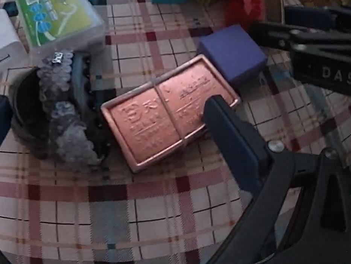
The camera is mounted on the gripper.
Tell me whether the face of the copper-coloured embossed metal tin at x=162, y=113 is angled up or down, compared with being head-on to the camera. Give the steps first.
Normal (right, down, forward): x=0.19, y=-0.28, z=-0.94
Result: up

